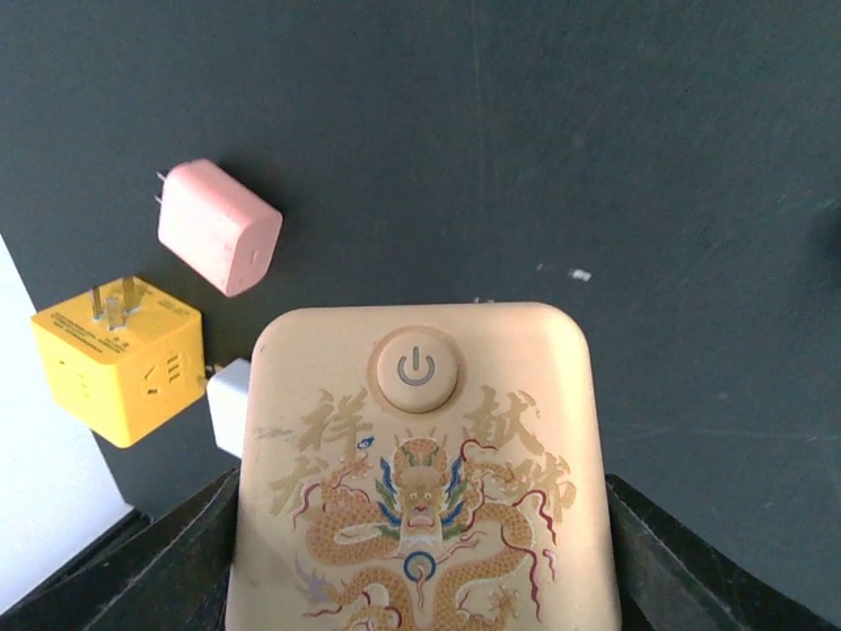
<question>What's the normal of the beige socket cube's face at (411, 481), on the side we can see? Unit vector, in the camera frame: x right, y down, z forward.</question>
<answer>(-0.05, -0.32, -0.95)</answer>
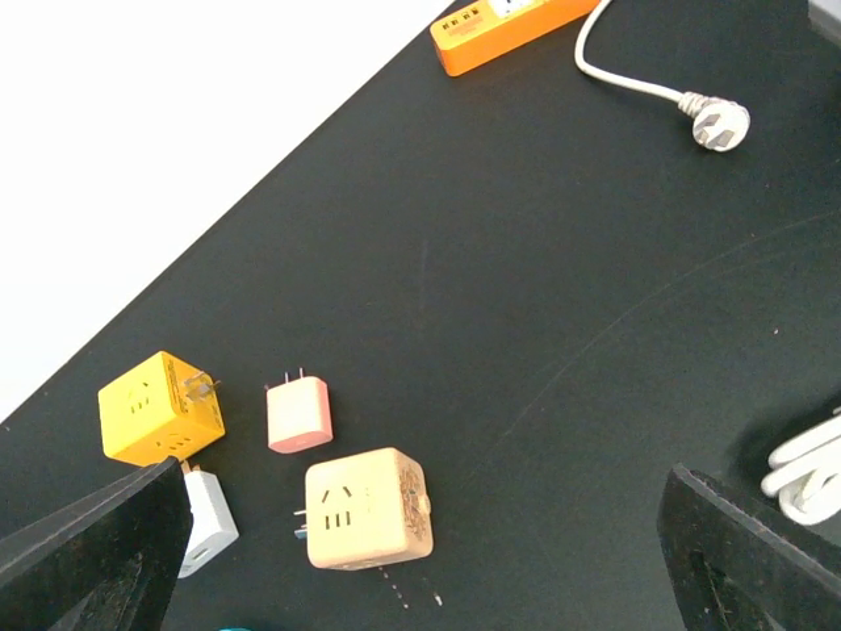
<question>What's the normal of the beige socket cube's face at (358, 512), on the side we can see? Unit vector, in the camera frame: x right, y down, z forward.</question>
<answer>(-0.30, -0.44, -0.84)</answer>
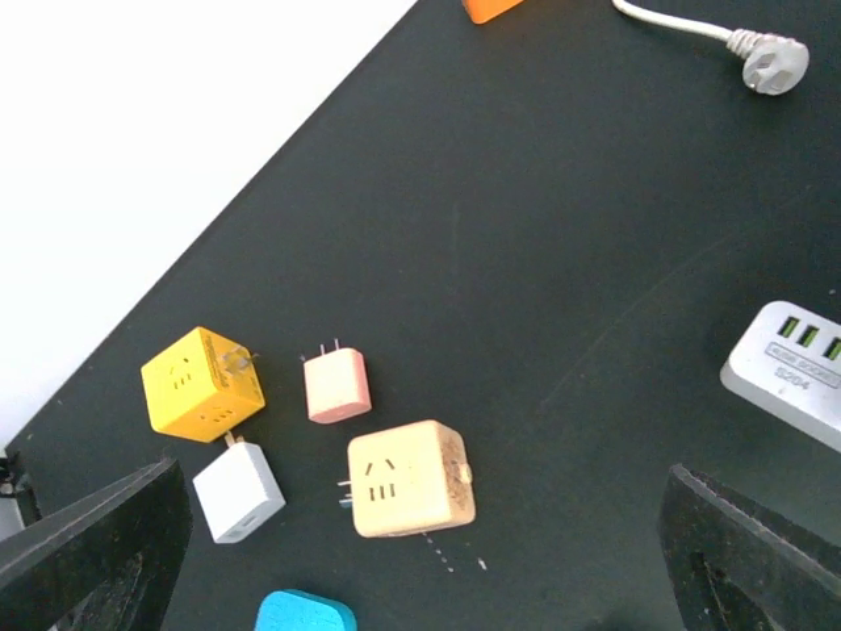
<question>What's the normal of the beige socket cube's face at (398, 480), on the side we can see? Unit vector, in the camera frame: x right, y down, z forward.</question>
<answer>(-0.36, -0.35, -0.87)</answer>
